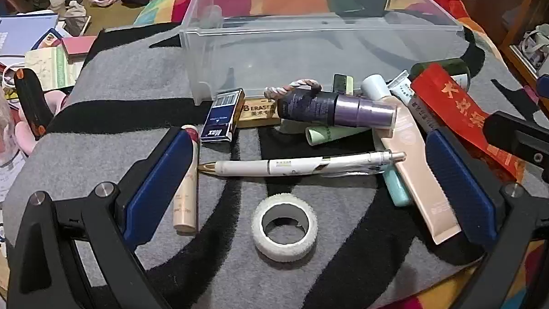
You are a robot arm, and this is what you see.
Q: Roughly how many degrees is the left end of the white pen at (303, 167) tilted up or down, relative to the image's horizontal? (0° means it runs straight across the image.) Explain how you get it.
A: Ends: left (199, 168); right (406, 156)
Result: down by 3 deg
